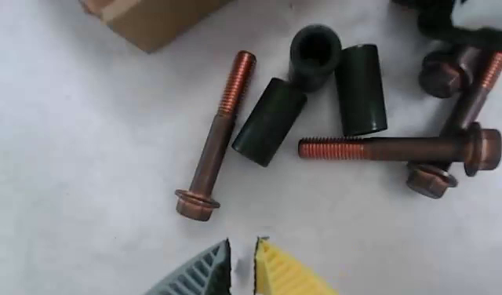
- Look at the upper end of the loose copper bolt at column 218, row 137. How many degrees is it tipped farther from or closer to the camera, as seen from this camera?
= 7 degrees farther.
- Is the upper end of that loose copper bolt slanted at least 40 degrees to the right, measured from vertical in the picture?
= No.
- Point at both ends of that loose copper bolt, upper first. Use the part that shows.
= column 249, row 52 and column 189, row 218
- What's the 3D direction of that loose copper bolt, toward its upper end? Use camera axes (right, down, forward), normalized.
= x=0.34, y=-0.93, z=0.12
